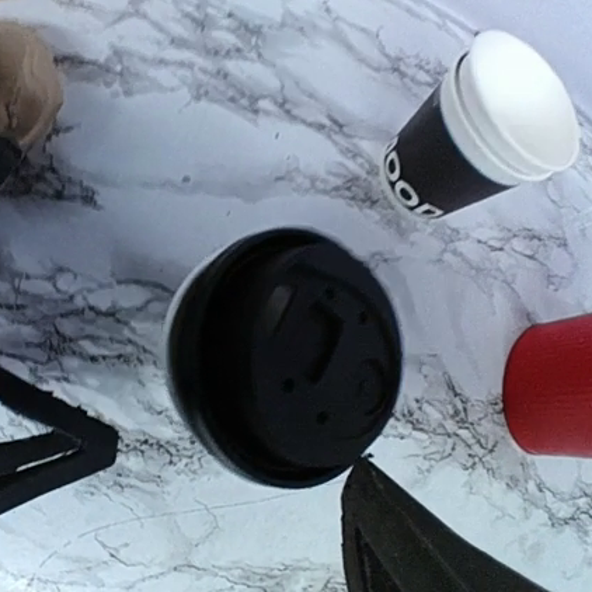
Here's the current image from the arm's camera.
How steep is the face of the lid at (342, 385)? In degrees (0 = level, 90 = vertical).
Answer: 13°
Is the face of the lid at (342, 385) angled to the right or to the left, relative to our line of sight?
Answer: to the right
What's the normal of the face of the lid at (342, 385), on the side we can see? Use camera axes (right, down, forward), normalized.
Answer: (0.58, -0.15, -0.80)
